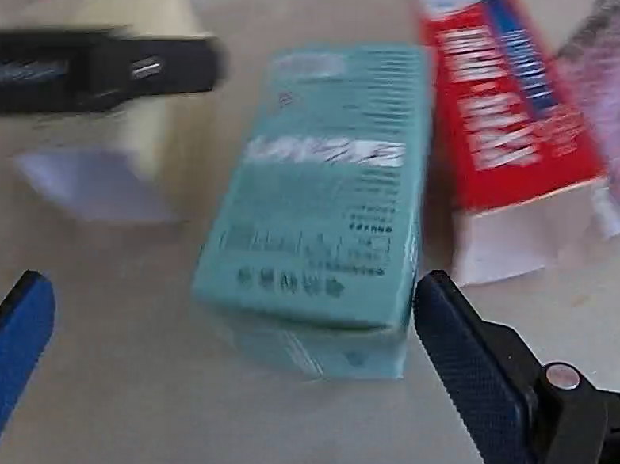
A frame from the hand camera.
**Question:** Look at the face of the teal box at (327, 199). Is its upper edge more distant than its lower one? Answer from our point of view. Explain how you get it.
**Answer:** Normal (right, down, forward): [-0.14, -0.50, -0.86]
Result: Yes.

